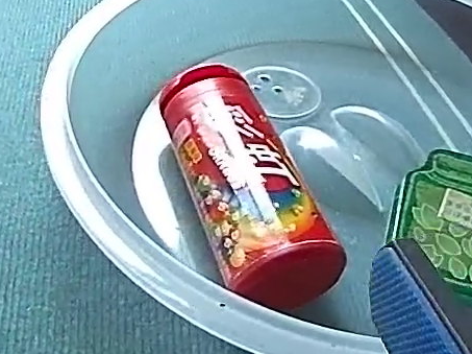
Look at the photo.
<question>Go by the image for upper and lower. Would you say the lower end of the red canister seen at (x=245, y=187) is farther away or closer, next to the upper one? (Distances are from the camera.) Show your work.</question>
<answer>Ends: lower (x=298, y=306); upper (x=192, y=67)
Axis, upper to lower (right, down, forward): [0.31, 0.70, -0.64]
Result: Closer</answer>
